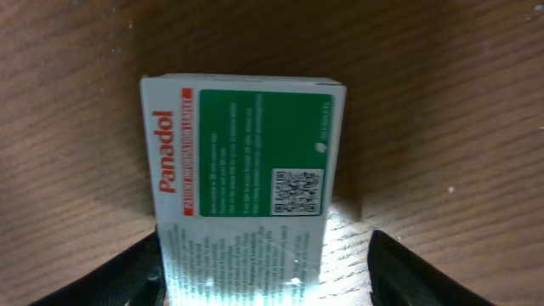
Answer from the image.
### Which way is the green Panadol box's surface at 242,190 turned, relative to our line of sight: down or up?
Down.

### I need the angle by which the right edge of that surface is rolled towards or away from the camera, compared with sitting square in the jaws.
Away by 2°.

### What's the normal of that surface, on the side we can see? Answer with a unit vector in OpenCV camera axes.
x=0.04, y=0.32, z=-0.95

